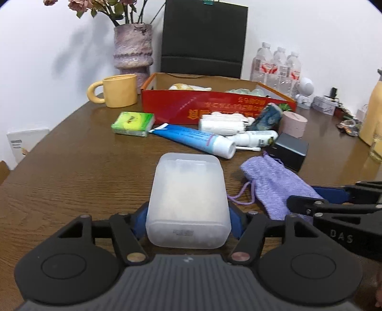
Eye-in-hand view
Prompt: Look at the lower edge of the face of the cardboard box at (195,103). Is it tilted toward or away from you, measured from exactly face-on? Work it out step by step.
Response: Normal (right, down, forward): [0.07, 0.60, -0.80]
Result: Away from me.

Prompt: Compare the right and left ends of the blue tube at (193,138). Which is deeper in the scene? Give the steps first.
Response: Ends: right (234,152); left (151,125)
Axis, left to right (right, down, forward): [0.78, 0.30, -0.55]
Result: The left end.

